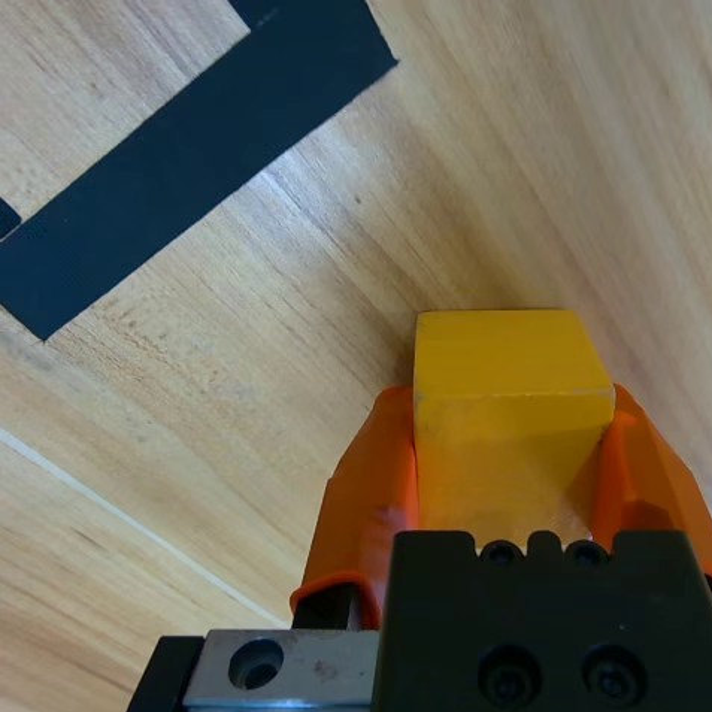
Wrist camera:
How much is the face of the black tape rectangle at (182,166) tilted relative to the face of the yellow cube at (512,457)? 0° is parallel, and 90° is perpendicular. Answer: 2°
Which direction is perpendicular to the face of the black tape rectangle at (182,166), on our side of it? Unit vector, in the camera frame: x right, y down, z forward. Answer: x=-0.06, y=0.47, z=-0.88
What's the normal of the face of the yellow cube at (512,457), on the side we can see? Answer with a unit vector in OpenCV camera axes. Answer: x=-0.09, y=0.48, z=-0.87
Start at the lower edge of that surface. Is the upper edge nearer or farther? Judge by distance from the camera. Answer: nearer
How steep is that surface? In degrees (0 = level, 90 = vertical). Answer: 2°
